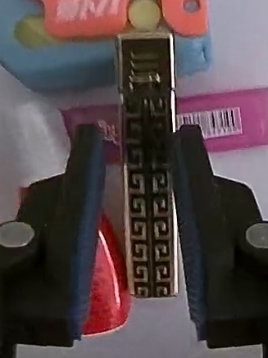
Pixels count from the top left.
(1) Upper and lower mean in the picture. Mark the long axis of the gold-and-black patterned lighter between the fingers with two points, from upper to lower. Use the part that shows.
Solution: x=145, y=32 and x=151, y=297
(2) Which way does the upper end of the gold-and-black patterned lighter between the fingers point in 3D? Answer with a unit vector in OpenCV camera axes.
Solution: [-0.03, -0.96, -0.29]
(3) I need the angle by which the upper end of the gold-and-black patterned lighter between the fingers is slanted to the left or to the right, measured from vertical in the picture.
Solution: To the left by 1°.
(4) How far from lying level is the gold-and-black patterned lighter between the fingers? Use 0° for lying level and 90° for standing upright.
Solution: 15°.
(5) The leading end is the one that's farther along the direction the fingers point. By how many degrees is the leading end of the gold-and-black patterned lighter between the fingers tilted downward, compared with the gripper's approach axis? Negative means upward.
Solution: -72
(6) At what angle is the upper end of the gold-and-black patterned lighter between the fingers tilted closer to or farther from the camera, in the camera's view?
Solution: Closer to the camera by 17°.
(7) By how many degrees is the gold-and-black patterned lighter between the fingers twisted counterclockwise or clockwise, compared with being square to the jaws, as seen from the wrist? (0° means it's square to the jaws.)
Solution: Counterclockwise by 2°.
